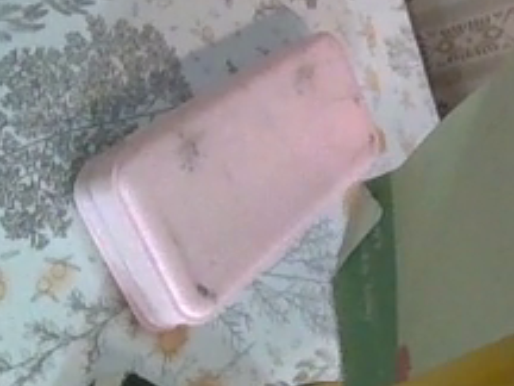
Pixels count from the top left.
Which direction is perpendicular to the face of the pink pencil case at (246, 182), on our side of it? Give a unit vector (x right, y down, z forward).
[0.75, -0.18, -0.63]
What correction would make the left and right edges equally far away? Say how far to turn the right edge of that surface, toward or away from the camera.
Turn it 50° toward the camera
